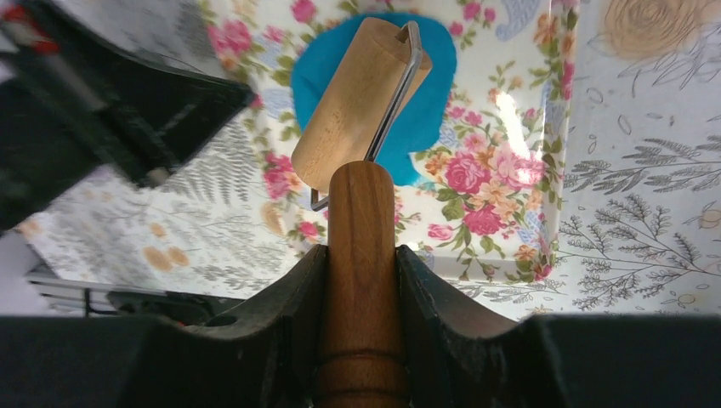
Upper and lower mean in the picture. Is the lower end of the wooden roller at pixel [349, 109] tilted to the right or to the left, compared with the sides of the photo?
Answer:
left
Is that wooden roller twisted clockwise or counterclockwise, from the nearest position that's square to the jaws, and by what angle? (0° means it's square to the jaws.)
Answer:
28° CW
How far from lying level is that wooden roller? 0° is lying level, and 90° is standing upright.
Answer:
2°
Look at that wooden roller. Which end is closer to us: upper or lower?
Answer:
upper
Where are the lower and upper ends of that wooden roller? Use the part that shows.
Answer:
[309, 186] and [394, 25]
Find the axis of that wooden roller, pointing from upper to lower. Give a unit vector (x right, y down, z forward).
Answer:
x=-0.45, y=0.66, z=0.60
